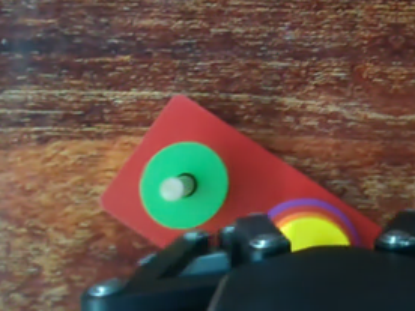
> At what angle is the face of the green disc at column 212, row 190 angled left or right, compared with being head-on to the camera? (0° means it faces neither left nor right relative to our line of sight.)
Right by 1°
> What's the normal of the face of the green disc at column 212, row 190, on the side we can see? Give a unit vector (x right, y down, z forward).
[0.00, -0.04, -1.00]
